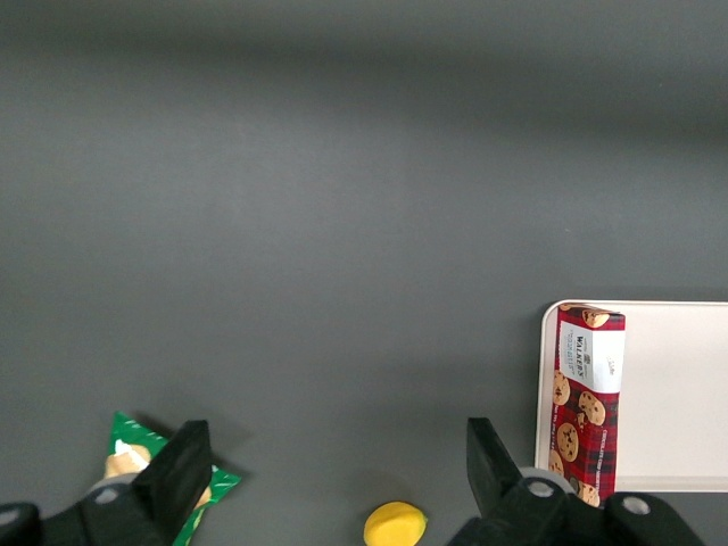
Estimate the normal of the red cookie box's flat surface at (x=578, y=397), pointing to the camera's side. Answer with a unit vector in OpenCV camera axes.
(-0.99, 0.01, -0.13)

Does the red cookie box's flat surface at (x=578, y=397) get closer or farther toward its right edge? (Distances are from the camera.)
Closer.

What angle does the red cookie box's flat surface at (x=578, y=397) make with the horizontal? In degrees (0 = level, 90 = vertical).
85°.

